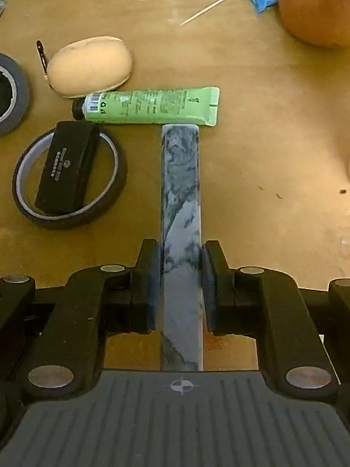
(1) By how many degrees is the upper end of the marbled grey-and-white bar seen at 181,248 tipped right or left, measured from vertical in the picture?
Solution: 0°
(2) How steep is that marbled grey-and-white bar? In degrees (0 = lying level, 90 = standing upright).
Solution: 1°
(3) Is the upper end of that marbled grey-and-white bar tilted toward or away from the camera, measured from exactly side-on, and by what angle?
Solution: away from the camera by 24°
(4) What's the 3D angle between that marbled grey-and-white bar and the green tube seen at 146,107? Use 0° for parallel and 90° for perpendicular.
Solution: 87°
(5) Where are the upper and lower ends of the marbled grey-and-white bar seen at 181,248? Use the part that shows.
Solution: 182,124 and 180,371
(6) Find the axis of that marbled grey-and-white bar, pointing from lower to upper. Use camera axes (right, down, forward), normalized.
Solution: x=0.01, y=-0.91, z=0.40
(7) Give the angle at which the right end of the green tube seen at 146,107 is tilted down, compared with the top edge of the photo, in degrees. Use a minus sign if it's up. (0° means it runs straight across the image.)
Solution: -1
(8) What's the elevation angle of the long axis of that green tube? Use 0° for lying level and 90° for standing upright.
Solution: 6°
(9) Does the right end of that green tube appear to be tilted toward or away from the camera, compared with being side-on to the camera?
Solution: toward the camera
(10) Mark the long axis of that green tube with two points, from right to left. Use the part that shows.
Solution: 219,106 and 72,109
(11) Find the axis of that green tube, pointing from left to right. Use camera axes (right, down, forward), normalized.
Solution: x=0.99, y=0.02, z=-0.13
